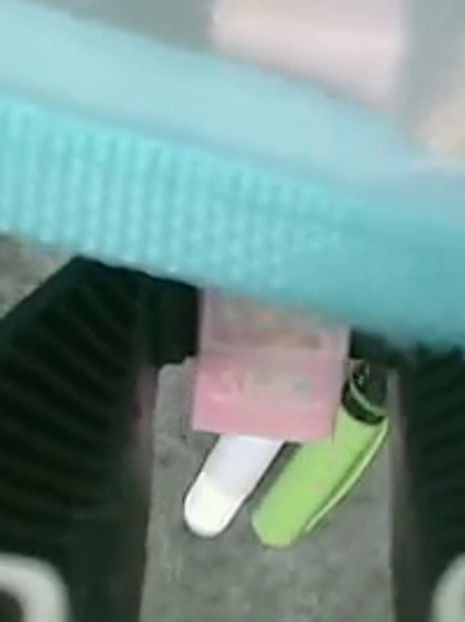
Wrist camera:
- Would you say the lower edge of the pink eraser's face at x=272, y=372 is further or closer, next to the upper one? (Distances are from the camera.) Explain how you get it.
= Normal (right, down, forward): (-0.07, 0.48, -0.88)
Result: further
